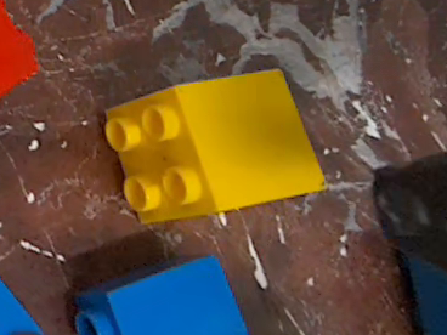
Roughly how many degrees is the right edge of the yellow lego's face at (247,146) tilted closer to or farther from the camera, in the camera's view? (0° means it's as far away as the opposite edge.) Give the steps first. Normal (right, down, forward): (0.67, -0.19, -0.72)
Result: farther by 44°
